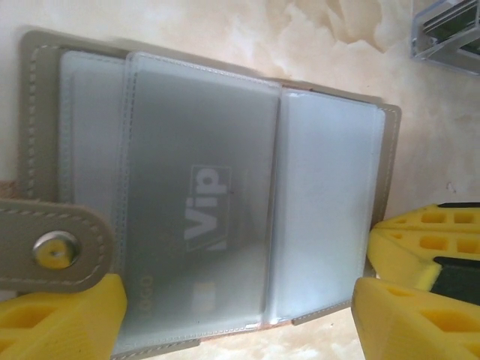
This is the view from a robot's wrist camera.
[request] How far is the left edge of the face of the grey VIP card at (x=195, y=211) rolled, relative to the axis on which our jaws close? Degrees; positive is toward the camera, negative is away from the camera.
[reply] 26
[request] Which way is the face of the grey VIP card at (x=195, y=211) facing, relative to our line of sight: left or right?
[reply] Right
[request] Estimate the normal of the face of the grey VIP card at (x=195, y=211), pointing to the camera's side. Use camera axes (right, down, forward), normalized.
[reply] [0.45, 0.06, -0.89]
